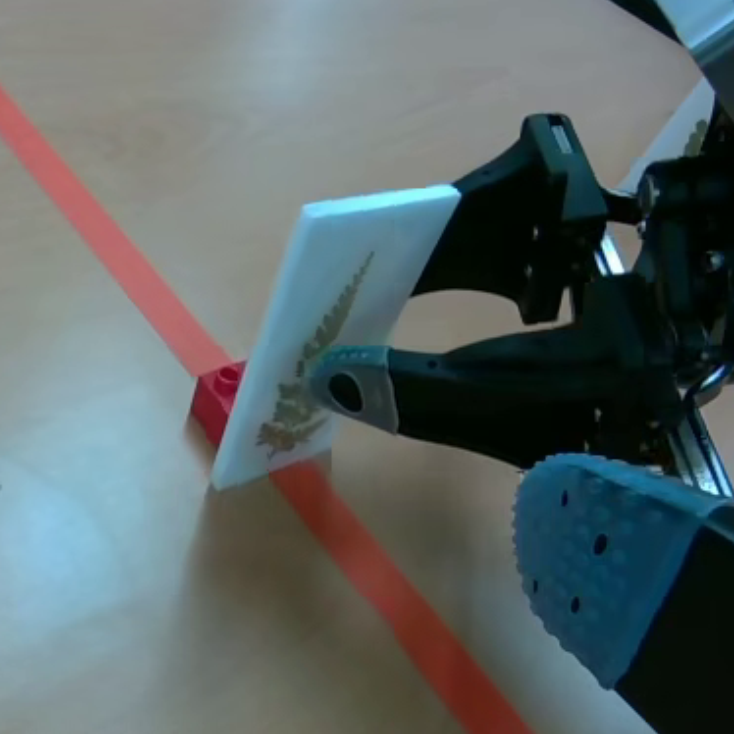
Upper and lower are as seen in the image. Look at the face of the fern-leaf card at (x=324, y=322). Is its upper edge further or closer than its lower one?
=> Closer
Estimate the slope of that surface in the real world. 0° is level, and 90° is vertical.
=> 84 degrees
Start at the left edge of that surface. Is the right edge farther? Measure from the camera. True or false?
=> True
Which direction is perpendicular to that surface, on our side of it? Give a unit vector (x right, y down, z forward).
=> x=0.60, y=0.67, z=-0.44
